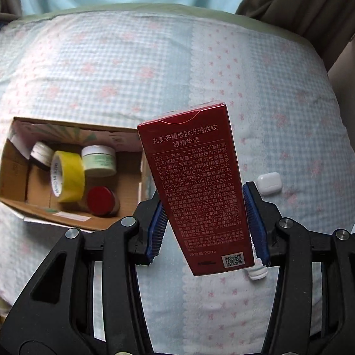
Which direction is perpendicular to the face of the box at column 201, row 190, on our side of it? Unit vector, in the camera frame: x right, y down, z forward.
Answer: (-0.11, 0.38, -0.92)
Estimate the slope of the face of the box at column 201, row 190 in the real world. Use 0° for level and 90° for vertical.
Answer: 34 deg
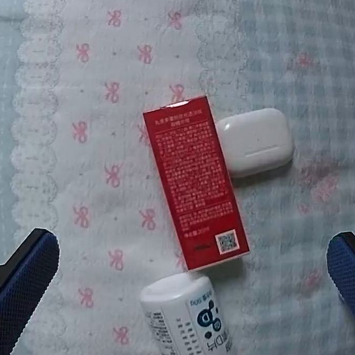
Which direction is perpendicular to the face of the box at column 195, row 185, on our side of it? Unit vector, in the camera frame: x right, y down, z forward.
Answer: (0.05, 0.03, -1.00)
